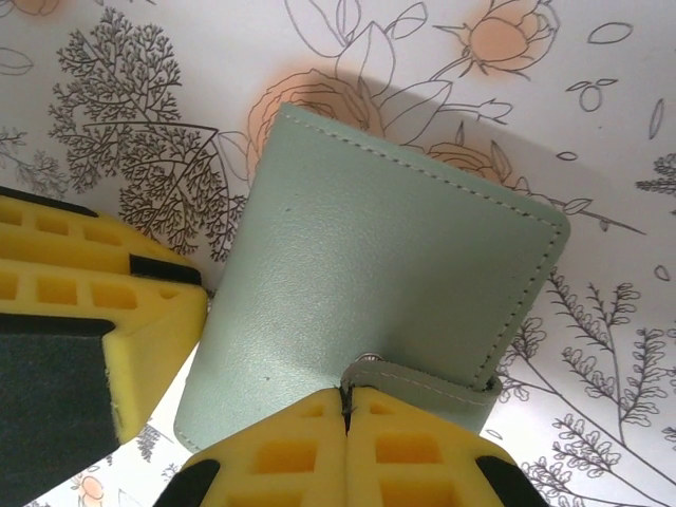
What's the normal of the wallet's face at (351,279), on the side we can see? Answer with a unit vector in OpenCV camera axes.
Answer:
[-0.27, 0.16, -0.95]
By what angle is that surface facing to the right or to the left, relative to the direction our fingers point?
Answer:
16° left
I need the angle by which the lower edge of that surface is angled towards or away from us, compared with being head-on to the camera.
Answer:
13° away
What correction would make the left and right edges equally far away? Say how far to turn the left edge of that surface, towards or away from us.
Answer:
turn it 14° towards us
